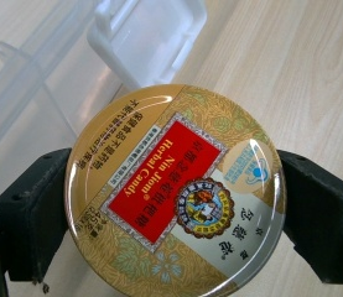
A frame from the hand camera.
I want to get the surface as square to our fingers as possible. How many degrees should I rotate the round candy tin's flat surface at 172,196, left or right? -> turn it 2° right
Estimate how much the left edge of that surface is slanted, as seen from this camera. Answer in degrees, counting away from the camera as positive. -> -4
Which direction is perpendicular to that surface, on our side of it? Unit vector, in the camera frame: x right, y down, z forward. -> x=0.07, y=-0.19, z=-0.98
